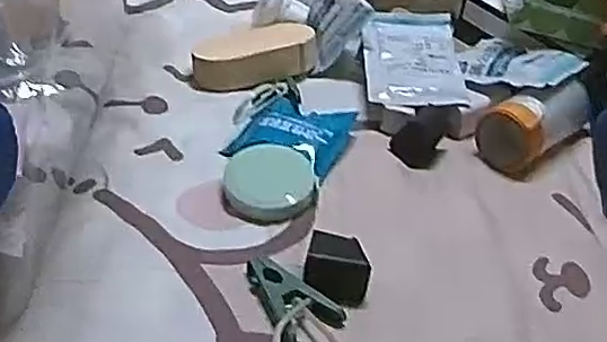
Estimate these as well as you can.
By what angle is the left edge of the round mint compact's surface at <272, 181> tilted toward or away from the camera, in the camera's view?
Toward by 2°.
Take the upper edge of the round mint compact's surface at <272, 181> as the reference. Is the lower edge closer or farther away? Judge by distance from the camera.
Closer.
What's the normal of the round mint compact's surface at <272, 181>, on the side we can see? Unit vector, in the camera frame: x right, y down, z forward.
[0.05, -0.69, -0.73]
